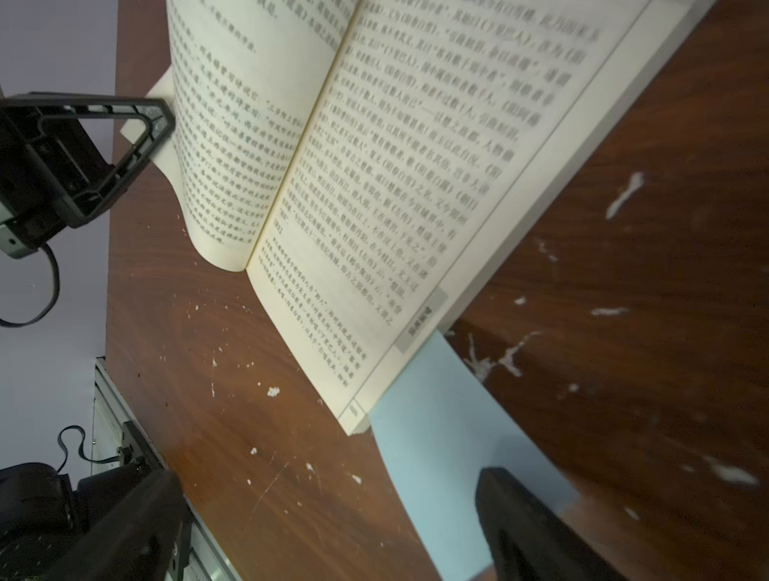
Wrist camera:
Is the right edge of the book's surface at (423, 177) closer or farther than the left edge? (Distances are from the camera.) Closer
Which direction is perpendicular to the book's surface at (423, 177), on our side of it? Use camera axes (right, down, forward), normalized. [-0.49, 0.03, -0.87]
